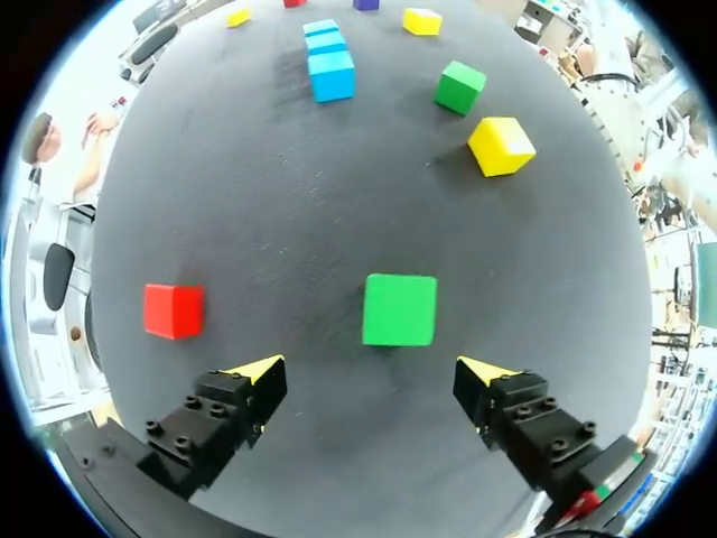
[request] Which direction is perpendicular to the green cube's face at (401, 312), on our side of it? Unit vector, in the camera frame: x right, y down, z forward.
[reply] [-0.03, -0.12, -0.99]
